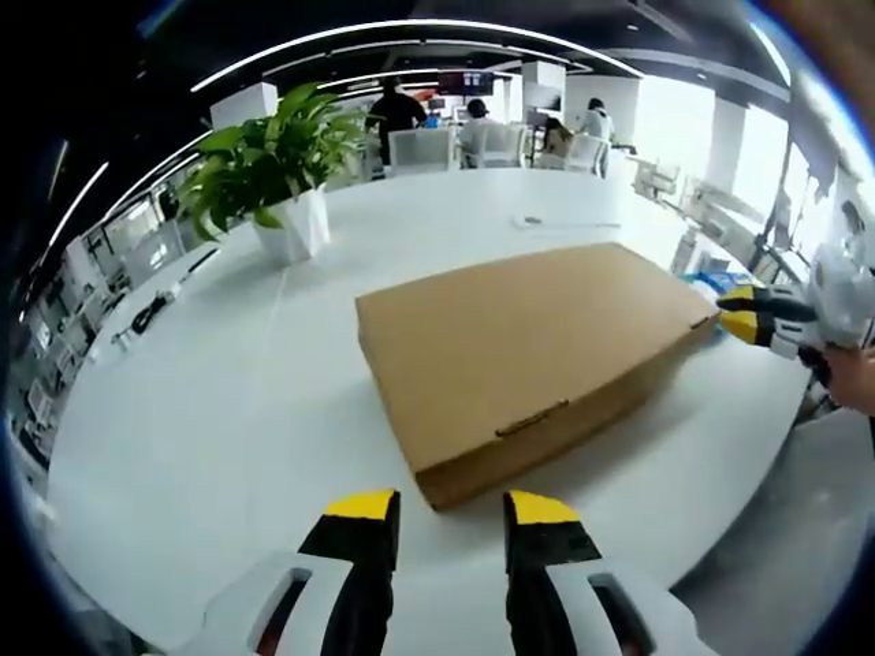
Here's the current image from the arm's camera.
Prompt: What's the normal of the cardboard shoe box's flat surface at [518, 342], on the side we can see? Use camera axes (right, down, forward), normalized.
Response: [-0.09, -0.74, -0.67]

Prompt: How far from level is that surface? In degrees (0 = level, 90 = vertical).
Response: 1°

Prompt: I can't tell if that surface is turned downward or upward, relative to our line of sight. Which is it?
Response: up

